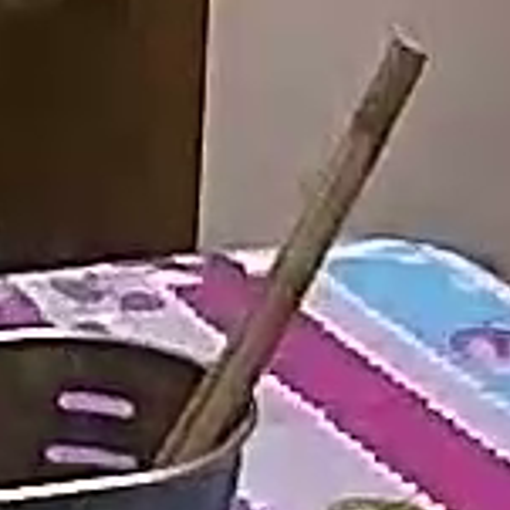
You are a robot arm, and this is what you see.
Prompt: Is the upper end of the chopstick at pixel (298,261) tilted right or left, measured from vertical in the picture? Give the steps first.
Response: Ends: upper (413,43); lower (177,476)
Result: Right

